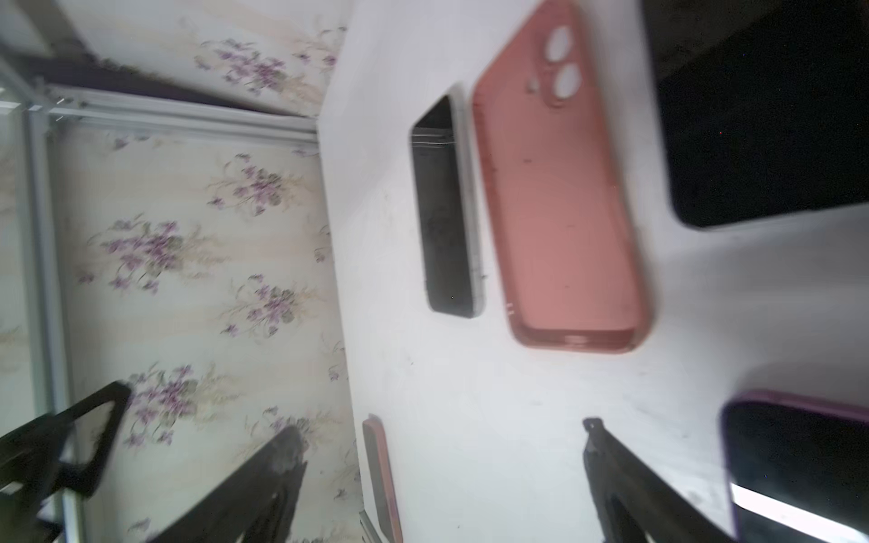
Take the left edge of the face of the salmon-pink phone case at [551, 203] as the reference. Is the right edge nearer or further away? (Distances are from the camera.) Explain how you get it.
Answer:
Normal (right, down, forward): [-0.86, 0.11, -0.49]
Result: Nearer.
